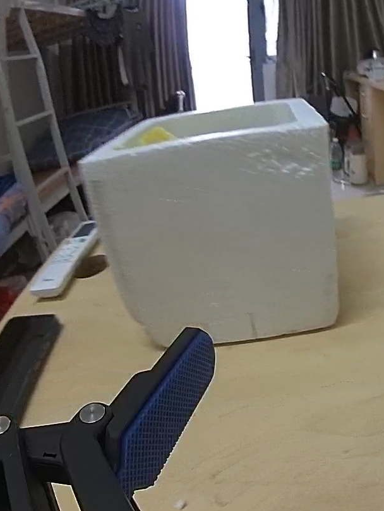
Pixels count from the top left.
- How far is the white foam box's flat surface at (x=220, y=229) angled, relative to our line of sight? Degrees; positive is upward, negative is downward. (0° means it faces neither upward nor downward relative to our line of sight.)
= -25
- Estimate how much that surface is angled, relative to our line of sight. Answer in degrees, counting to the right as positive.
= -5
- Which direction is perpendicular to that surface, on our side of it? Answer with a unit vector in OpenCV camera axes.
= [-0.13, 0.48, -0.87]
